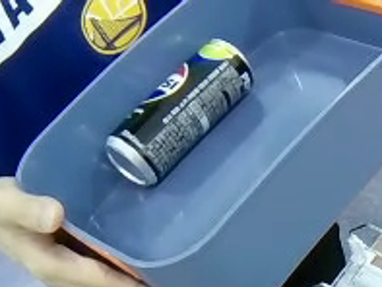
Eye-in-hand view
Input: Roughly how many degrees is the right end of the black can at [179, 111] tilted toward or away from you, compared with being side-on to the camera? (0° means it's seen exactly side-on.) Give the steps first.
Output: Ends: right [241, 53]; left [120, 173]
Axis, left to right (right, down, forward): (0.65, -0.68, 0.33)
Result: away by 21°
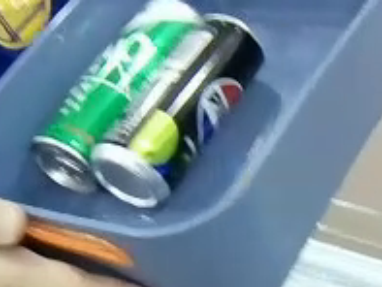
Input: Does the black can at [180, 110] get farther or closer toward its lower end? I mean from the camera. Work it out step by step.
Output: Ends: lower [114, 195]; upper [251, 29]
Axis, upper to lower (right, down, forward): (-0.54, 0.72, -0.43)
Result: closer
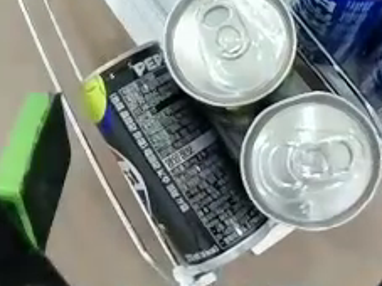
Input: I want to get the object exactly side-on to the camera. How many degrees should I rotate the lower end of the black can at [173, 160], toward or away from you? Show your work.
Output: Ends: lower [233, 259]; upper [117, 58]
Axis, upper to lower (right, down, forward): (0.49, 0.87, 0.01)
Result: turn it toward me by 2°
